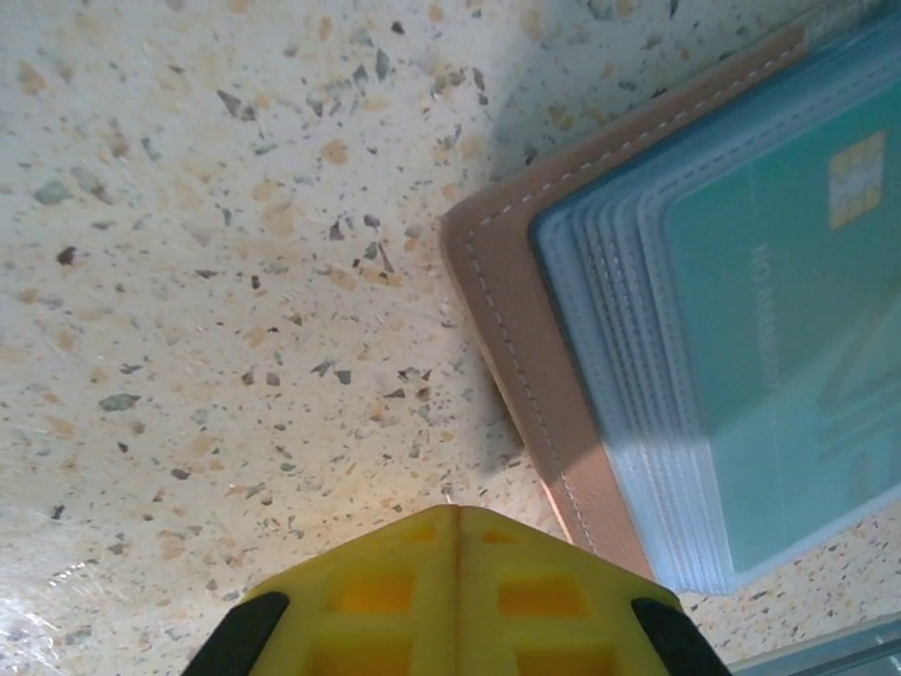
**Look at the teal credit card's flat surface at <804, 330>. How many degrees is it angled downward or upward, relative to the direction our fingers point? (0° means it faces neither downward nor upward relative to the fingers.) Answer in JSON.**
{"direction": "up", "degrees": 2}

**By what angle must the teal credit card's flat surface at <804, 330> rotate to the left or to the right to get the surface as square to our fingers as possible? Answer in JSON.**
{"turn": "left", "degrees": 16}

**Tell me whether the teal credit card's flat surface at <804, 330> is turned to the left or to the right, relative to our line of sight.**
Right

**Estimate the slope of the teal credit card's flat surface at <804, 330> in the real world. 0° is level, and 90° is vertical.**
3°

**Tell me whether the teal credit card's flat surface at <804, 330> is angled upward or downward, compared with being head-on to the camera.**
Down

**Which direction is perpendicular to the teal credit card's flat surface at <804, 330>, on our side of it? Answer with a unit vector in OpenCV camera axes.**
[0.26, 0.40, -0.88]

